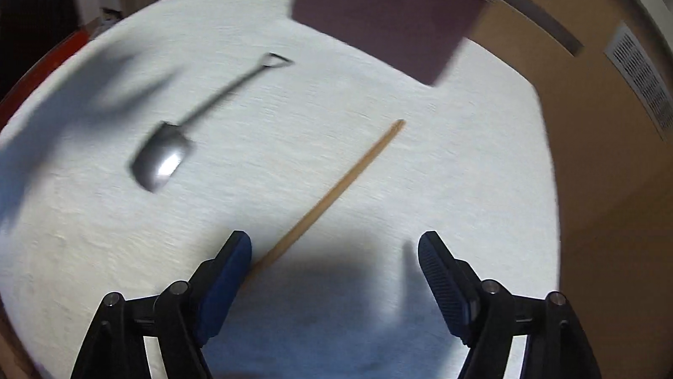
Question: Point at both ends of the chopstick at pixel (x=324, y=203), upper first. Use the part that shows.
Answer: (x=404, y=120) and (x=243, y=284)

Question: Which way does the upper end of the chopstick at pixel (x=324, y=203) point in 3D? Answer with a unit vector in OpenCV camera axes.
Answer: (0.61, -0.62, 0.49)

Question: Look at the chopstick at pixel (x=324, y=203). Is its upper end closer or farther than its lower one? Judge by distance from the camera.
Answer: farther

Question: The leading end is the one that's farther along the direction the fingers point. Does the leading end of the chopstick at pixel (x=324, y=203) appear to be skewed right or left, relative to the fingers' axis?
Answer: right

